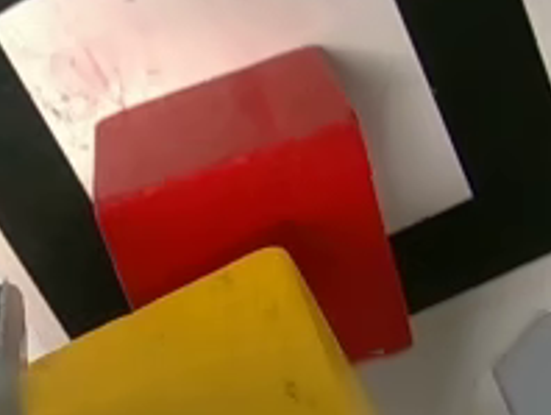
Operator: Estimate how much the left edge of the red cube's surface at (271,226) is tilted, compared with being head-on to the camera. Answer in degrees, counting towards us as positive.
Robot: 5
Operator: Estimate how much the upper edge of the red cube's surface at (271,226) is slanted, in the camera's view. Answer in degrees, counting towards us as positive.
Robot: 22
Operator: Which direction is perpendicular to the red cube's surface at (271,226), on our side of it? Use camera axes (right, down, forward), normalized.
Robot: [0.09, 0.35, -0.93]
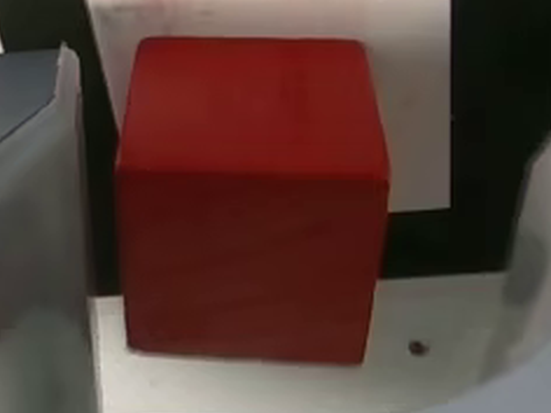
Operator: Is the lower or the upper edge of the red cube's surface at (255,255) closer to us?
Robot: the upper edge
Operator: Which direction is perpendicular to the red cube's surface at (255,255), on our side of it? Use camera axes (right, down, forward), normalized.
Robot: [0.03, 0.47, -0.88]
